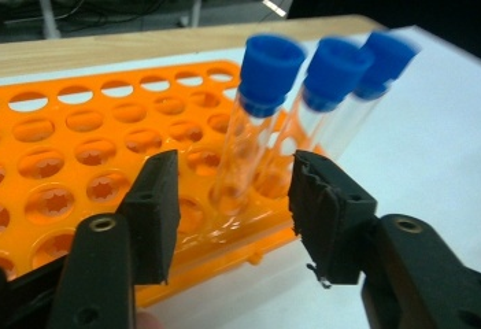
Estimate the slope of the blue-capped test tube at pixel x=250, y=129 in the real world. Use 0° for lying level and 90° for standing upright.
87 deg.

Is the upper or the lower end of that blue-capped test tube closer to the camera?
Upper.

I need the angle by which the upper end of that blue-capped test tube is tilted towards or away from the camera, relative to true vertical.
2 deg towards.

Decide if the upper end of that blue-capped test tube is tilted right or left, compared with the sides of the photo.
Right.

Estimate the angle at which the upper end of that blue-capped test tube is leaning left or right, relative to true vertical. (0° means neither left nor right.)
2 deg left.

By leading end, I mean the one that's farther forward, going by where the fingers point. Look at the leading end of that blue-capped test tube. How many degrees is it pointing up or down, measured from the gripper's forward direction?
58 deg down.

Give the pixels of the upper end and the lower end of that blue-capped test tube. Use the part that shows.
x=279, y=36 and x=223, y=214

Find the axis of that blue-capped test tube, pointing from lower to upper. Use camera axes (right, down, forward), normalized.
x=0.20, y=-0.64, z=-0.74

